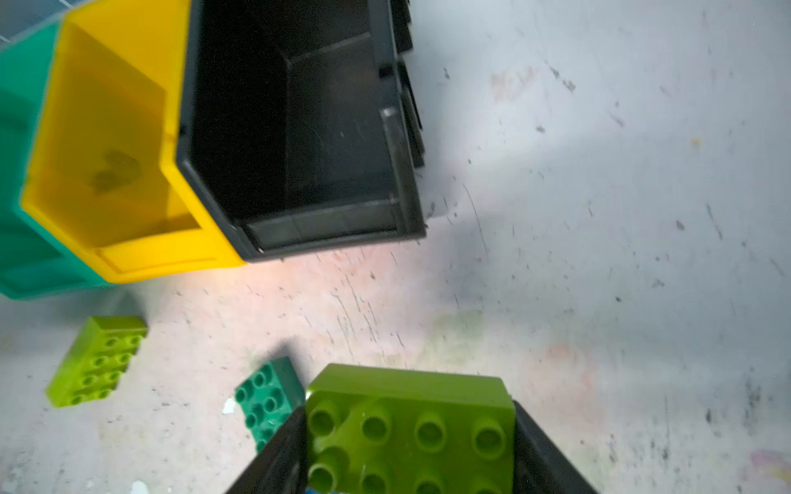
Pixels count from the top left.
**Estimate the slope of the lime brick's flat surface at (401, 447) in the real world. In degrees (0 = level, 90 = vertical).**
15 degrees

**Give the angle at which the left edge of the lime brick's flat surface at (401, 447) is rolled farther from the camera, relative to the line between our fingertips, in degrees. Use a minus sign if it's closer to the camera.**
5

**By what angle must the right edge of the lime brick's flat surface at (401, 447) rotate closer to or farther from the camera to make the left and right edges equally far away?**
turn it farther from the camera by 5 degrees

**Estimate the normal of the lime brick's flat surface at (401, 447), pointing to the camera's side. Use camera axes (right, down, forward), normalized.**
[-0.10, -0.03, -0.99]

